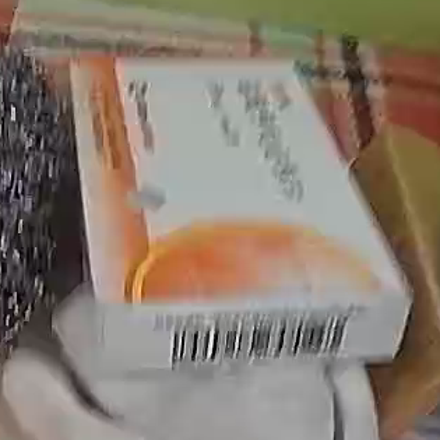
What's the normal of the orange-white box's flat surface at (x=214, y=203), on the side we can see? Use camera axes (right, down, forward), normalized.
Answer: (0.03, -0.78, -0.62)
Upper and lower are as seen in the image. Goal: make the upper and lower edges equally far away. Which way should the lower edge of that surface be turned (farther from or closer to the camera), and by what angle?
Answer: Turn it 53° farther from the camera.
